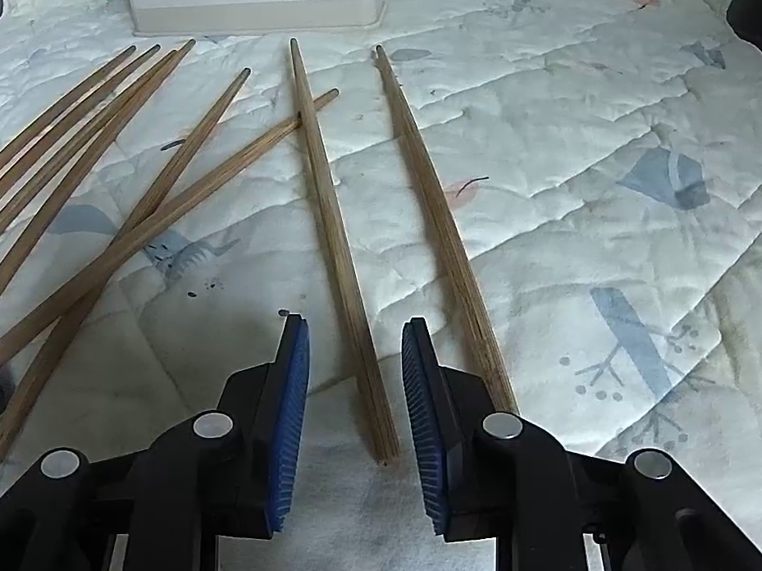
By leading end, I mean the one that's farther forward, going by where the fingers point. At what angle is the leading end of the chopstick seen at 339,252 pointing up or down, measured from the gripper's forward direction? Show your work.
Ends: upper 290,39; lower 389,463
Axis, lower to upper (right, down, forward): (-0.22, -0.76, 0.61)
Fingers: (-0.06, -0.41, 0.91)
Result: 27 degrees up

